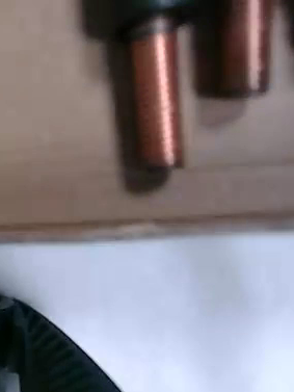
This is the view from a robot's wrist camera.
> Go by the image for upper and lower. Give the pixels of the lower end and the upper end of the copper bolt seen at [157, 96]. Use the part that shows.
[160, 169] and [154, 17]
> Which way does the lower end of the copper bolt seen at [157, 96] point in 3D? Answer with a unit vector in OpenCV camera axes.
(0.07, 0.99, 0.11)
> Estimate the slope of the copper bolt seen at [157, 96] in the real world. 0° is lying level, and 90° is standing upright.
6 deg
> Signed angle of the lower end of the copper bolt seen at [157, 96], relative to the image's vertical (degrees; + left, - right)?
-2
